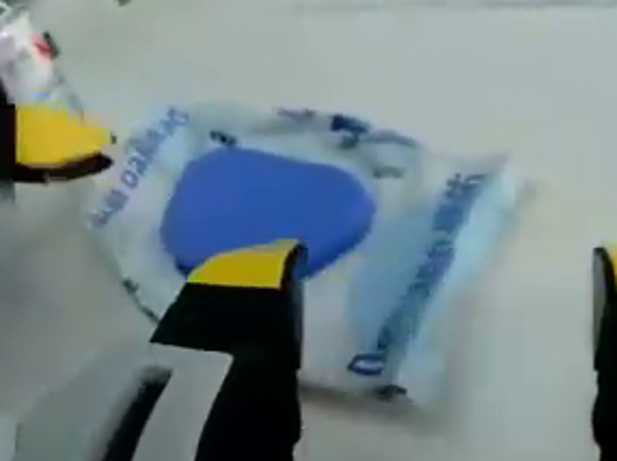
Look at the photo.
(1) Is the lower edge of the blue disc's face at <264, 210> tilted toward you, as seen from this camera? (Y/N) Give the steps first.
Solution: Normal (right, down, forward): (-0.37, -0.60, -0.71)
Result: Y
